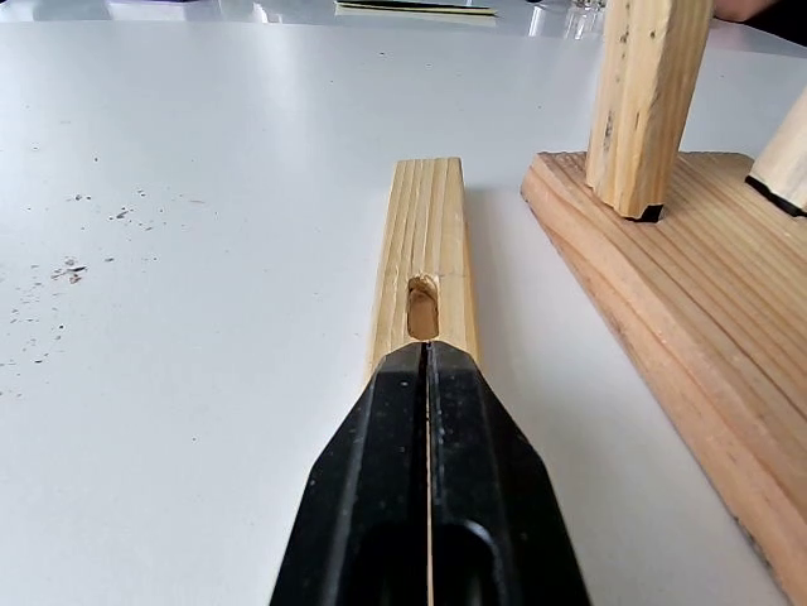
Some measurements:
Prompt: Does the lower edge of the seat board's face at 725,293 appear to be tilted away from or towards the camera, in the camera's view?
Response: towards

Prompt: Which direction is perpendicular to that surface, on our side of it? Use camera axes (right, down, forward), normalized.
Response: (0.04, -0.71, -0.70)

